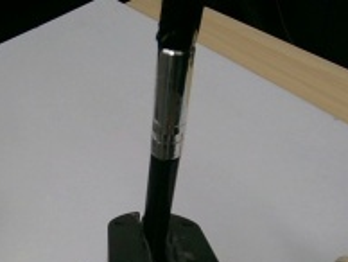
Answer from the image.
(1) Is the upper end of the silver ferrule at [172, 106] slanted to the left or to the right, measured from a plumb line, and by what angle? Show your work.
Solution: Ends: upper [177, 49]; lower [167, 159]
Axis, lower to upper (right, down, forward): [0.07, -0.87, -0.48]
Up: [-0.05, -0.76, -0.65]
Result: 8° to the right
